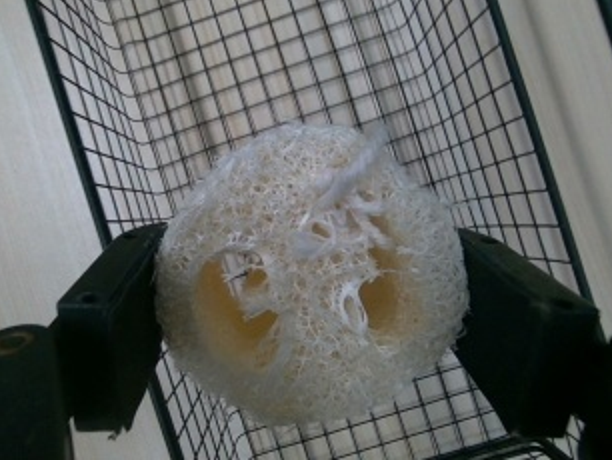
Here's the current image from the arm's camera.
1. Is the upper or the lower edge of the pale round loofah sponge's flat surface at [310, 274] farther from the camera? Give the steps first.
Normal (right, down, forward): (0.09, 0.22, -0.97)
Result: Lower.
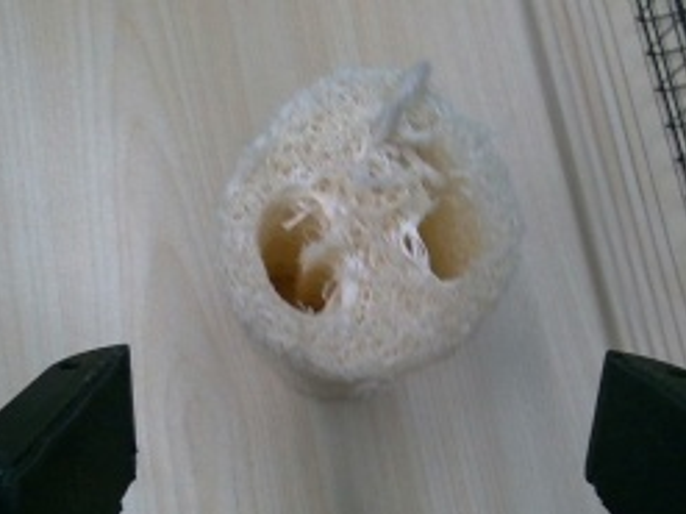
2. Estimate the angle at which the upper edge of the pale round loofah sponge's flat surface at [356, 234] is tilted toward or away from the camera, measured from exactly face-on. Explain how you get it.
Normal (right, down, forward): (0.06, -0.06, -1.00)
Result: Away by 5°.
